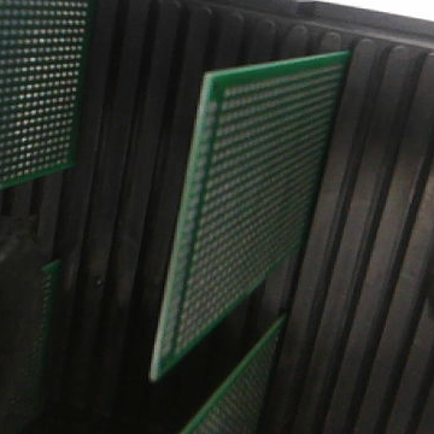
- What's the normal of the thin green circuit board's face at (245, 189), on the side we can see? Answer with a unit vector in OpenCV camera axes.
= x=0.86, y=0.34, z=-0.38
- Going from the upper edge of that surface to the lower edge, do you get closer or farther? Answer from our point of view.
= farther
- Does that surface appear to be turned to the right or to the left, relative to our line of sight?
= right
